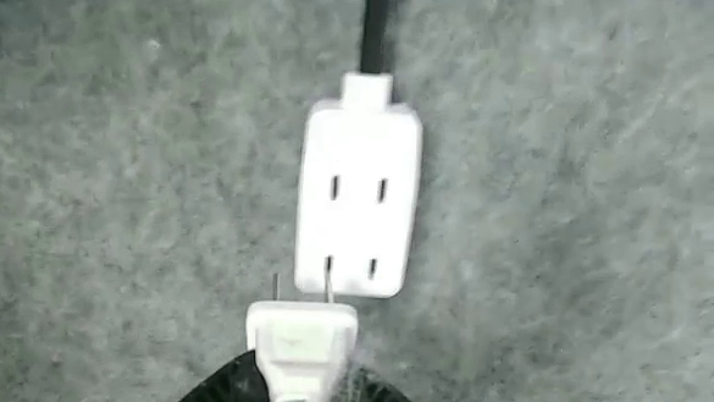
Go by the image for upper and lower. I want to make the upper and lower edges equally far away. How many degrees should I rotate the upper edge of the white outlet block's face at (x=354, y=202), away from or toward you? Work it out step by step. Normal (right, down, forward): (0.01, 0.30, -0.96)
Result: turn it 17 degrees away from me
